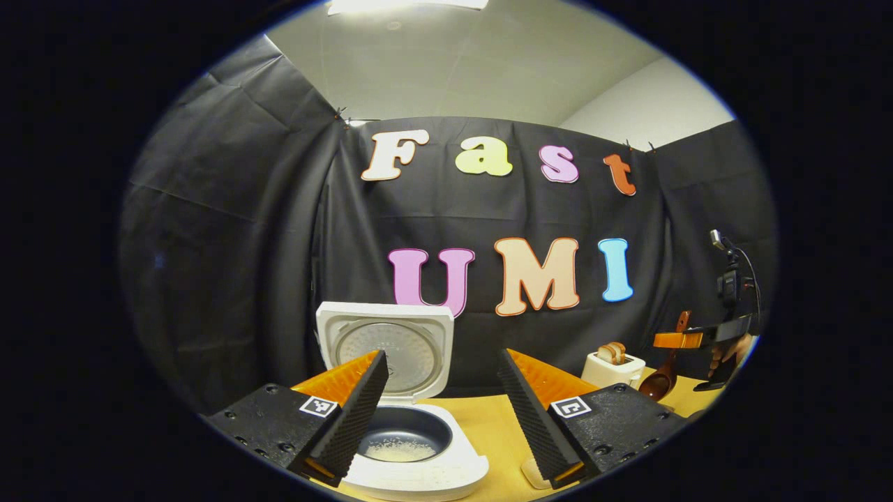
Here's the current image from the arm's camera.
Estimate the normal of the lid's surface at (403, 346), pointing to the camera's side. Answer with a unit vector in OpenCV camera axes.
[0.17, 0.12, -0.98]

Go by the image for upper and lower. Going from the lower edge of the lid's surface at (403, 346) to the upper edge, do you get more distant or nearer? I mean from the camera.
Nearer

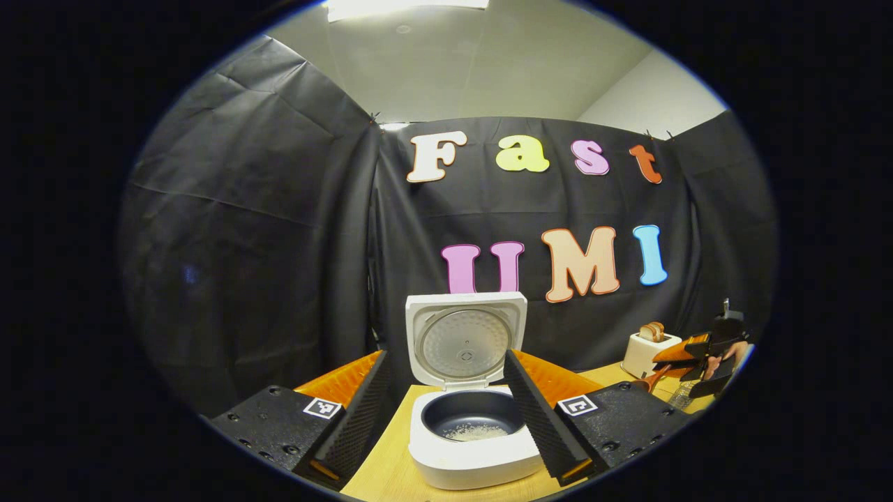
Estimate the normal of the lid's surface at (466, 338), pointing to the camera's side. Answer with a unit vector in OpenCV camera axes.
[0.06, 0.12, -0.99]

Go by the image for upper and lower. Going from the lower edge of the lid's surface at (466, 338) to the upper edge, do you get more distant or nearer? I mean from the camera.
Nearer

